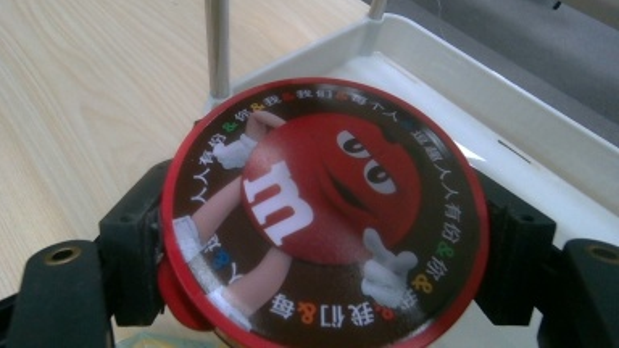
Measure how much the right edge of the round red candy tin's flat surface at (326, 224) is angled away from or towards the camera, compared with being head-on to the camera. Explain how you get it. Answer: Normal (right, down, forward): x=0.13, y=-0.50, z=-0.86
Result: 11 deg away from the camera
